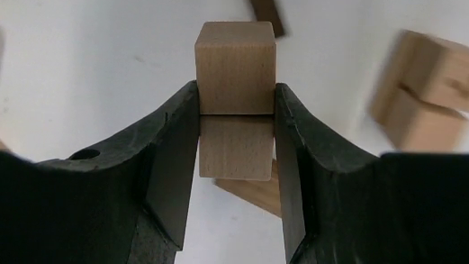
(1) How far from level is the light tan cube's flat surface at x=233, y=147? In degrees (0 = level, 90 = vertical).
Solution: 3°
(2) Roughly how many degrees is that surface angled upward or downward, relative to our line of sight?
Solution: 34° downward
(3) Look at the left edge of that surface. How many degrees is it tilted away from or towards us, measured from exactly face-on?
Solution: 4° away from us
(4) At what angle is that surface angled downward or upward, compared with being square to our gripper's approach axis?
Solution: 32° upward
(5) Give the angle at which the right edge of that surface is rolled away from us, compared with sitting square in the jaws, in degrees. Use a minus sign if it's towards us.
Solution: 0
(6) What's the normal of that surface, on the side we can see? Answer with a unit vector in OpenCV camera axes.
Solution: x=-0.06, y=0.53, z=-0.85
